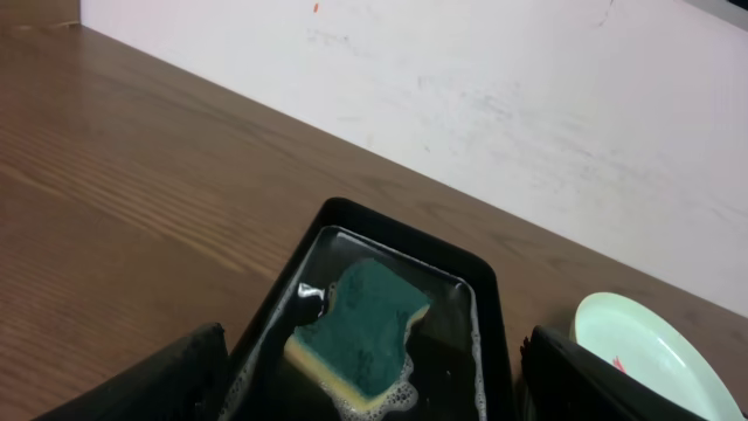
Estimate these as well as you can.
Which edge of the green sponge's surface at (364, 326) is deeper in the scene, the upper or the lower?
the upper edge
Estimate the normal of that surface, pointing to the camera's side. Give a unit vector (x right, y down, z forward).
[0.38, -0.76, -0.52]
